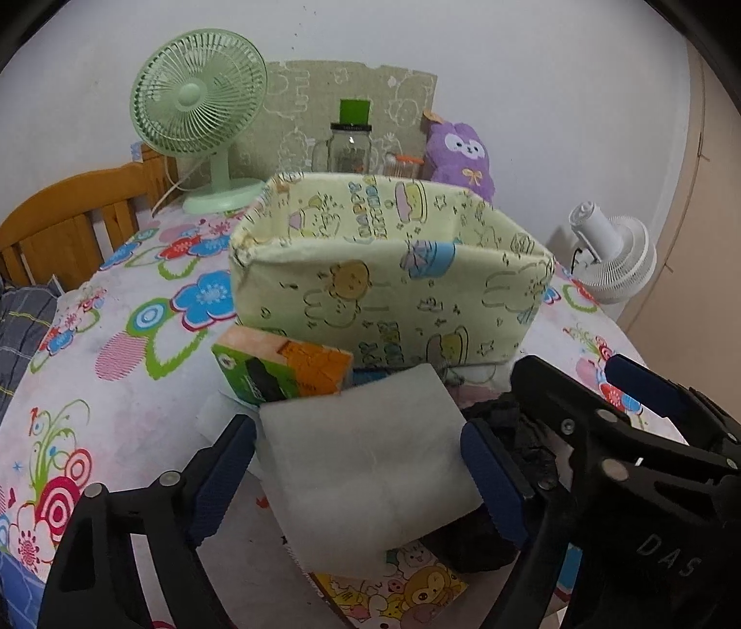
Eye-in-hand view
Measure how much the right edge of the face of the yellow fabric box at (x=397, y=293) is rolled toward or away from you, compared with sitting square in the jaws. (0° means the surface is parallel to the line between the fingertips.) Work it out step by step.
Normal (right, down, forward): [0.16, 0.65, -0.74]
Line between the fingertips: [1.00, 0.01, 0.06]
Result: Away by 7 degrees
